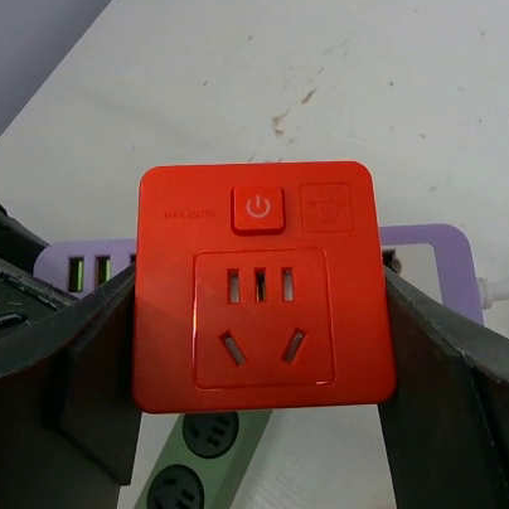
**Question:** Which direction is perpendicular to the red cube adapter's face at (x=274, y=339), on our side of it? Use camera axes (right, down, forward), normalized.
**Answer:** [-0.02, -0.19, -0.98]

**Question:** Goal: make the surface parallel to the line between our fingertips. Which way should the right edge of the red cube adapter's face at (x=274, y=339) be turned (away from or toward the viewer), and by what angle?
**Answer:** 0 degrees

